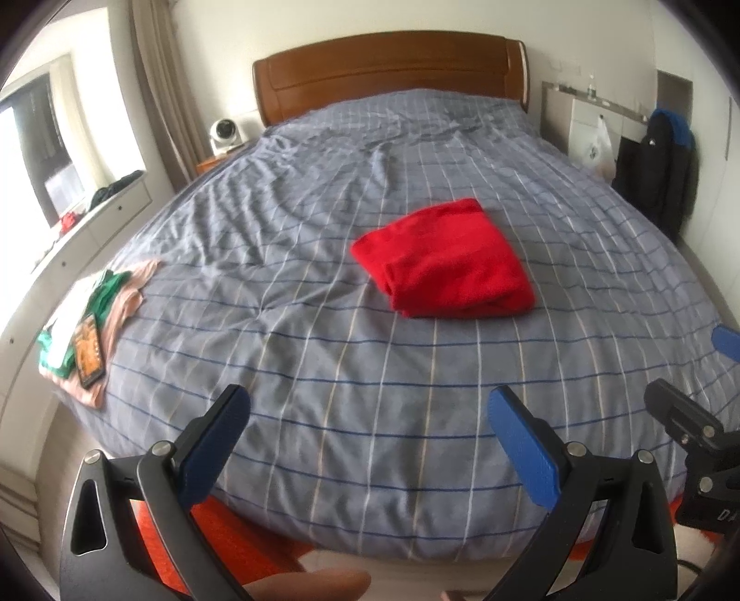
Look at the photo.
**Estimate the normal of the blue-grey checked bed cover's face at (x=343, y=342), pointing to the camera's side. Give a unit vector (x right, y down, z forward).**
[-0.11, -0.69, -0.71]

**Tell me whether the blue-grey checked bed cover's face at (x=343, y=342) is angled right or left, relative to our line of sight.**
Left.

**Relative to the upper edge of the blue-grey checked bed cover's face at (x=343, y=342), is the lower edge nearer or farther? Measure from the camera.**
Nearer.

